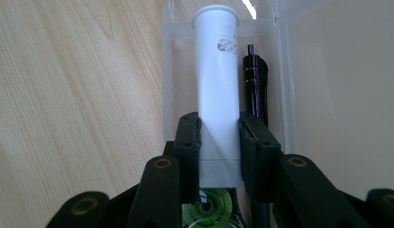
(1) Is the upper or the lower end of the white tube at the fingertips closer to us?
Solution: Lower.
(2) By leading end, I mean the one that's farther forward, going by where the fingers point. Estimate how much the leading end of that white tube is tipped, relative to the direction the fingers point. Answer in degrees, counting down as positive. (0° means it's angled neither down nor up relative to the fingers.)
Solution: -62
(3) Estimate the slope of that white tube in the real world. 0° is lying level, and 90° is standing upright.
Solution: 4°.
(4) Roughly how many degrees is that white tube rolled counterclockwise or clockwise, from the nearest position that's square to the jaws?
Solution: 2° counterclockwise.
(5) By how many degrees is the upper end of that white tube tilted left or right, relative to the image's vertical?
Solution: 2° left.
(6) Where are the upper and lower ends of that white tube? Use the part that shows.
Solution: <214, 5> and <221, 186>
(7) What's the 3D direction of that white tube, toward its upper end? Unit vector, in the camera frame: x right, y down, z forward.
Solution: (-0.02, -0.98, 0.17)
